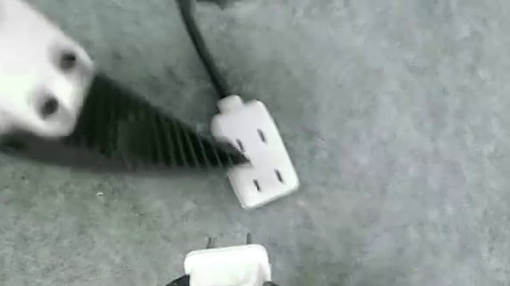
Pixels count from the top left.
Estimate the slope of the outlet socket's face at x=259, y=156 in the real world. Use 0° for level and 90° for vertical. 8 deg
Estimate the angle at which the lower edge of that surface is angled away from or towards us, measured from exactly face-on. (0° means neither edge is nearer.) 7 deg towards us
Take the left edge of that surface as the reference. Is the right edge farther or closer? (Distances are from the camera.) farther
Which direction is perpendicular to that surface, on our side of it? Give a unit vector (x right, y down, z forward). [0.15, -0.15, -0.98]
